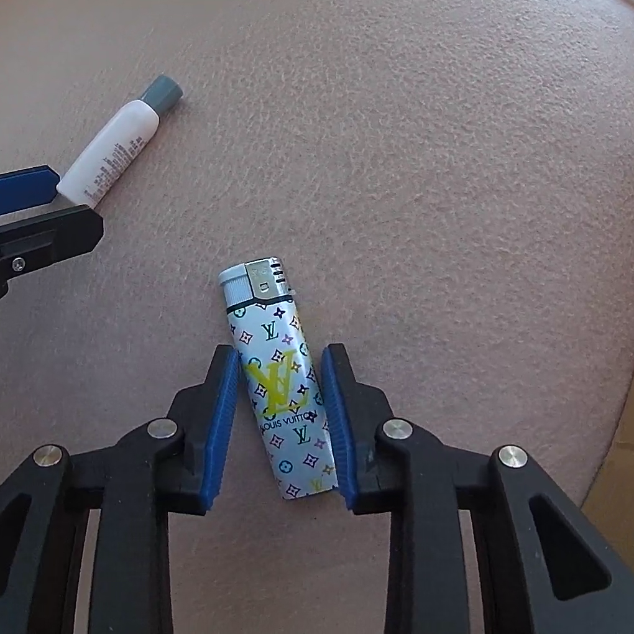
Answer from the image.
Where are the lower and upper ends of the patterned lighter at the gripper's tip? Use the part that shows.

(310, 496) and (250, 261)

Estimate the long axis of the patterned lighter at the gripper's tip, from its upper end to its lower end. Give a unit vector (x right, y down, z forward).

[0.26, 0.96, -0.13]

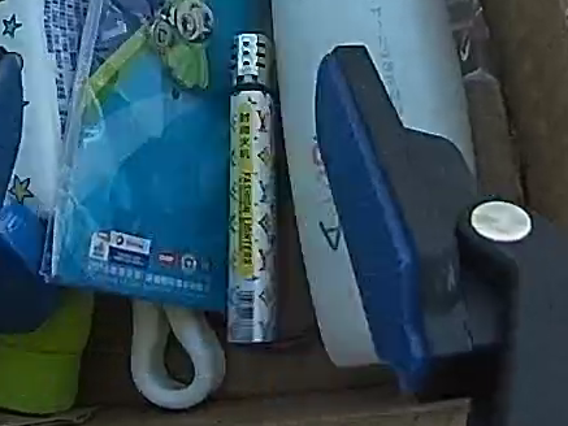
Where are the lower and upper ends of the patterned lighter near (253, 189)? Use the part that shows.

(251, 343) and (252, 32)

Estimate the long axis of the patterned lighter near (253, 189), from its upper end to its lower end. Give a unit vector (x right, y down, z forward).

[0.02, 1.00, -0.06]

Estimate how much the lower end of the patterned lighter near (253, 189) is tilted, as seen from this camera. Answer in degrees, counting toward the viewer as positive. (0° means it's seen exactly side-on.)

5

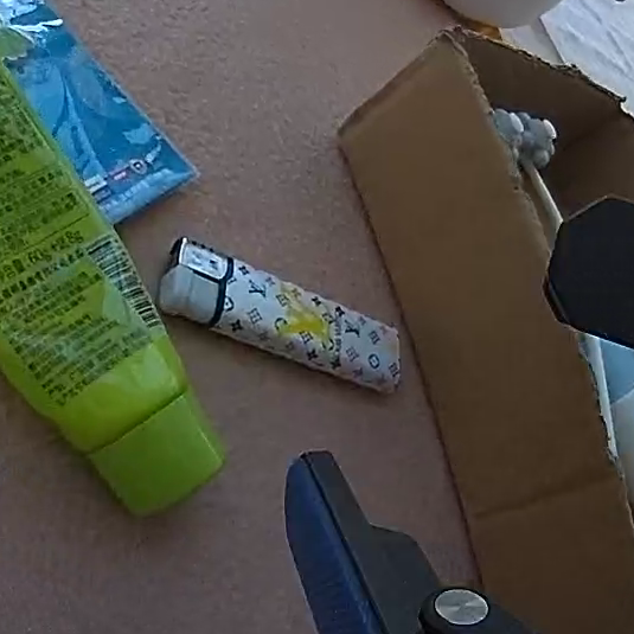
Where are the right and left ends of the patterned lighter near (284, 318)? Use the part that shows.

(403, 369) and (163, 268)

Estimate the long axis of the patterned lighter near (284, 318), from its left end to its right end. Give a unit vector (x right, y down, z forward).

[0.78, 0.34, 0.52]

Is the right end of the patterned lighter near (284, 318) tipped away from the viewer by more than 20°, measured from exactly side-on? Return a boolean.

True

